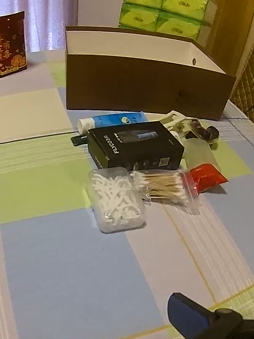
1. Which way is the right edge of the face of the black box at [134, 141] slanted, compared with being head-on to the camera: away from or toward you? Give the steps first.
Normal (right, down, forward): [0.16, -0.74, -0.65]
Result: Away
